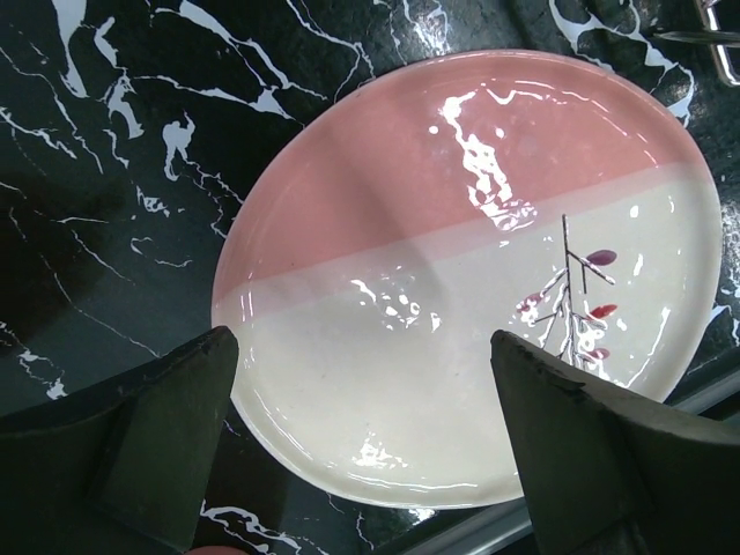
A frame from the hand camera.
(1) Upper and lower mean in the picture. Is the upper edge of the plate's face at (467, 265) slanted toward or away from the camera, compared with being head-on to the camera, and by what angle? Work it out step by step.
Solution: Normal (right, down, forward): (0.10, 0.39, -0.91)
Result: 23° toward
